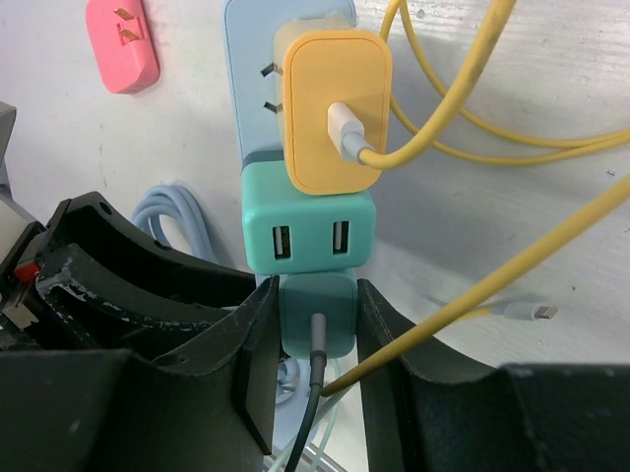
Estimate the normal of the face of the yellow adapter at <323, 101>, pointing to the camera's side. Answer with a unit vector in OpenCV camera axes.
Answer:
(0.01, 0.51, -0.86)
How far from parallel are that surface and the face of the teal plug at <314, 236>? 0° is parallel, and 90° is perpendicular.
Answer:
5 degrees
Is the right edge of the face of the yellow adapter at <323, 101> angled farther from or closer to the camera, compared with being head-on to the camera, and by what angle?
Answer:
2 degrees farther from the camera
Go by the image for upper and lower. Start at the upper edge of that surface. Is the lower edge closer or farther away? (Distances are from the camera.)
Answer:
farther away
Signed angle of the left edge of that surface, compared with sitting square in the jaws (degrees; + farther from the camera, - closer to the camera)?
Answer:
-2
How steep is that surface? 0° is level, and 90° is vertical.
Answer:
39 degrees
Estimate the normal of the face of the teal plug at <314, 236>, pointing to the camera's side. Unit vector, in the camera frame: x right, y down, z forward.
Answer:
(0.06, 0.44, -0.90)
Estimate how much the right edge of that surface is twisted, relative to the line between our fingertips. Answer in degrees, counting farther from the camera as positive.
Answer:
5
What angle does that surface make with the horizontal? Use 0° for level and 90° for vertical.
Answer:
40 degrees
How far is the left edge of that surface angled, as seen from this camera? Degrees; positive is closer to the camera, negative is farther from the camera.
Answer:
4
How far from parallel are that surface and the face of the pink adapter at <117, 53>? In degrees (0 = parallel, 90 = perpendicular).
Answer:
37 degrees
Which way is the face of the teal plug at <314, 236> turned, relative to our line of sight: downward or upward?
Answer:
downward
